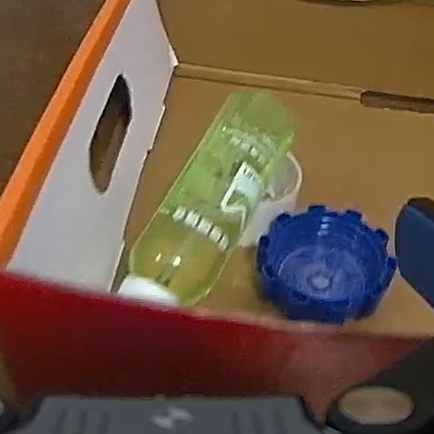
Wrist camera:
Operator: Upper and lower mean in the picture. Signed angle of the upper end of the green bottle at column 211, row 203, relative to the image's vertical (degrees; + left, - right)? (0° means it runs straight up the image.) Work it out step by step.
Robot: Ends: upper column 272, row 95; lower column 148, row 311
Result: -30
